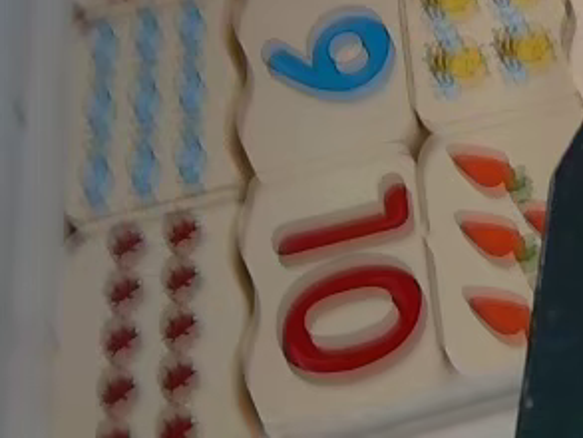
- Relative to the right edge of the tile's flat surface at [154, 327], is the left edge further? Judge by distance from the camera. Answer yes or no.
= yes
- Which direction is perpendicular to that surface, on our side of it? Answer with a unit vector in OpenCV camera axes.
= [-0.43, -0.10, -0.90]
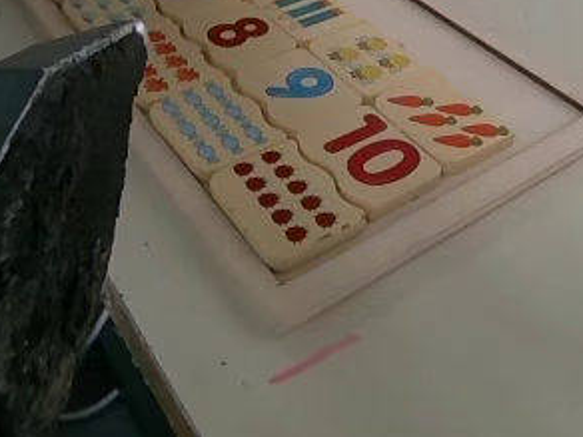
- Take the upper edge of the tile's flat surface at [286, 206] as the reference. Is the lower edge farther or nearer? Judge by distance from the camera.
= nearer
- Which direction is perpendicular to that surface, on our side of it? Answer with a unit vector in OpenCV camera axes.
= [-0.03, -0.65, -0.76]
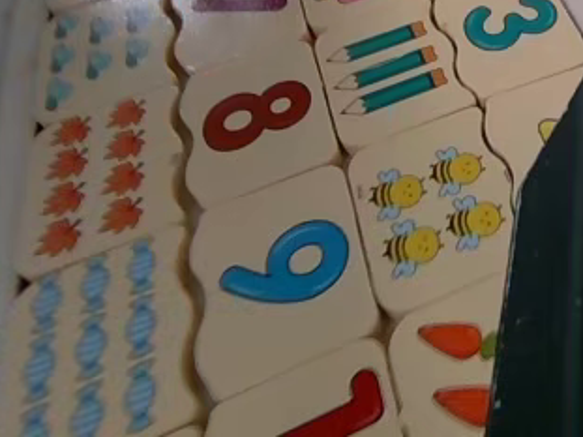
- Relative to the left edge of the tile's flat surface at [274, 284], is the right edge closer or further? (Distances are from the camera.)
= closer
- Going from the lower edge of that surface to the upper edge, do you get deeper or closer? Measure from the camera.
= deeper
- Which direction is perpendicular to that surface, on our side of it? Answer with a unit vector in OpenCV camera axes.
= [-0.33, -0.51, -0.80]
